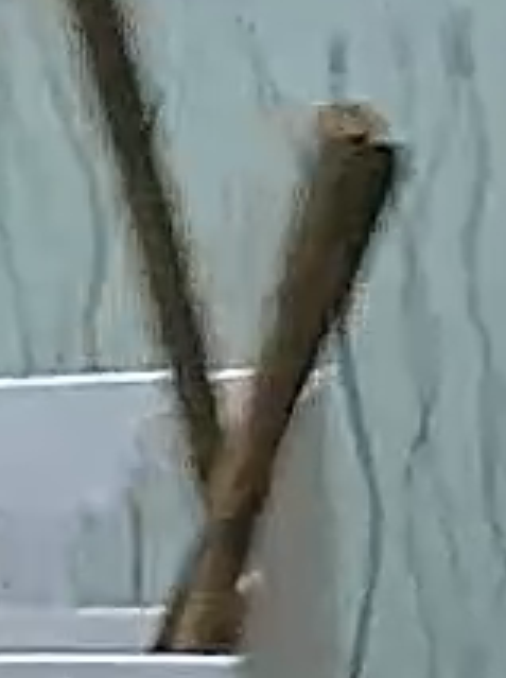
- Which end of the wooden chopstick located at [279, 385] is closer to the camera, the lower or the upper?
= upper
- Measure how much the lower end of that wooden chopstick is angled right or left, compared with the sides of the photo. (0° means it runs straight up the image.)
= left by 19 degrees
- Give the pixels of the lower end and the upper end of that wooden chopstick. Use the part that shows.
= [184, 659] and [373, 112]
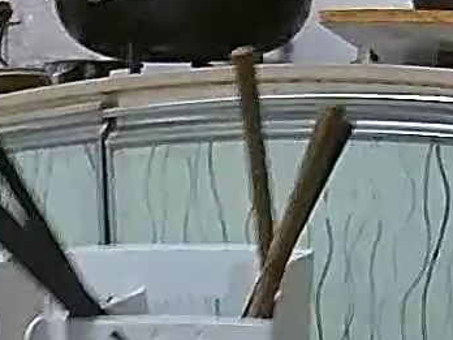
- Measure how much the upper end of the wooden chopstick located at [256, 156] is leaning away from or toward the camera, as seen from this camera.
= toward by 20 degrees
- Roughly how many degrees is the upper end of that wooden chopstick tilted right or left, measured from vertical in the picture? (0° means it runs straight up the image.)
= left by 6 degrees
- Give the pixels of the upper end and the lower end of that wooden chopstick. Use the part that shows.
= [243, 47] and [267, 267]
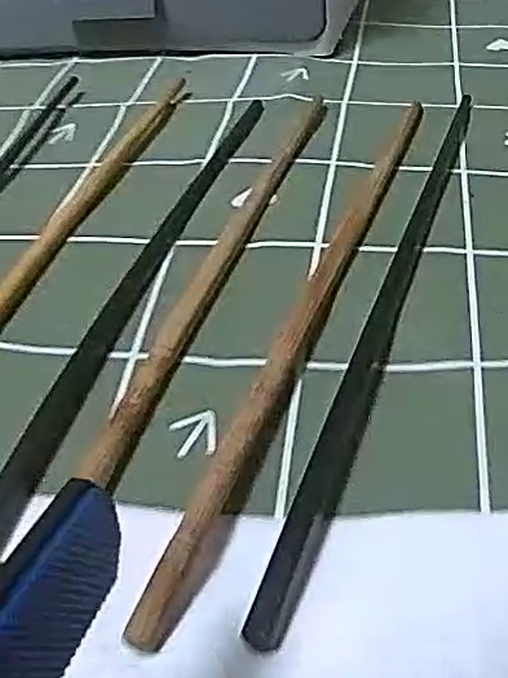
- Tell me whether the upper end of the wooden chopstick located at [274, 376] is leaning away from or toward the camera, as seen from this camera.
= away
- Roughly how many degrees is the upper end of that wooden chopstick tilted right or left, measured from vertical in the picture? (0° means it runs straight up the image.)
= right by 27 degrees
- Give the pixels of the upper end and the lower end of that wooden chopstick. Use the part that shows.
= [420, 106] and [138, 649]
